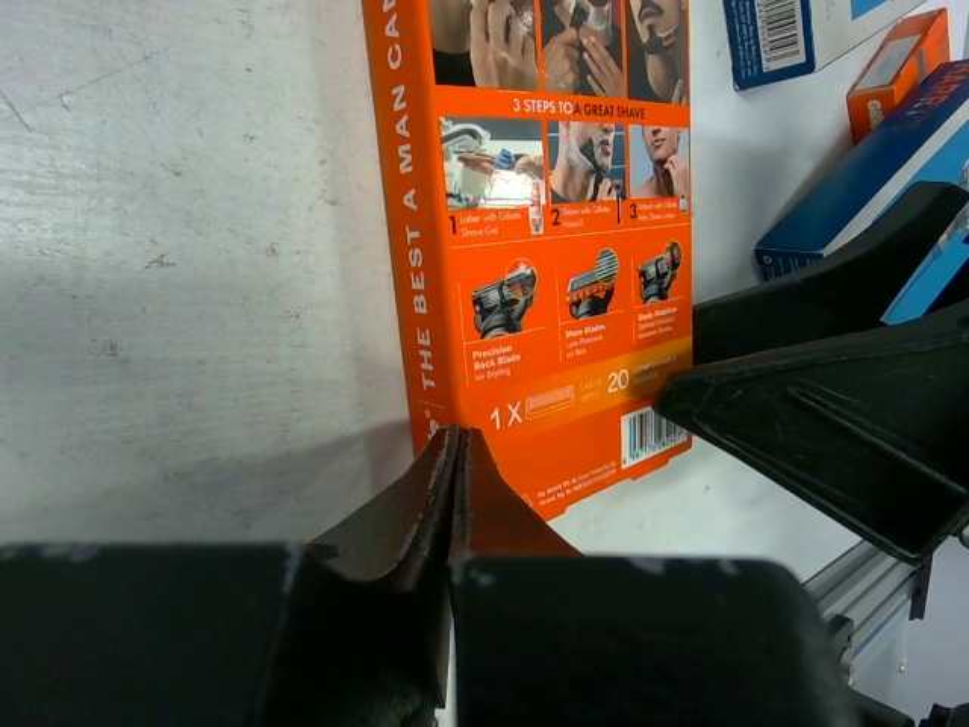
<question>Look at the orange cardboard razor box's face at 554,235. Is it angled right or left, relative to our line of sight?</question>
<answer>right</answer>
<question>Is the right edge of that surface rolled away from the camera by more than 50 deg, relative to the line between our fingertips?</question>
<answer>no</answer>
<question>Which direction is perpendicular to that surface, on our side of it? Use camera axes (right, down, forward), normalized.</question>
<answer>(0.59, 0.12, -0.80)</answer>
